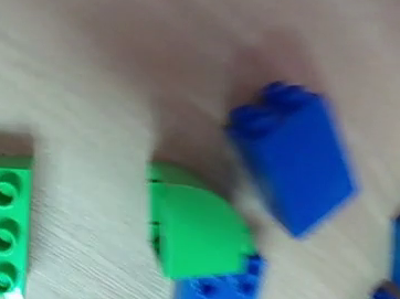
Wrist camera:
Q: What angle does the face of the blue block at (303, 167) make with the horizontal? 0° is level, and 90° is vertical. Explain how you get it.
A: Normal (right, down, forward): (0.28, 0.20, -0.94)
Up: (0.27, 0.20, -0.94)
Result: 1°
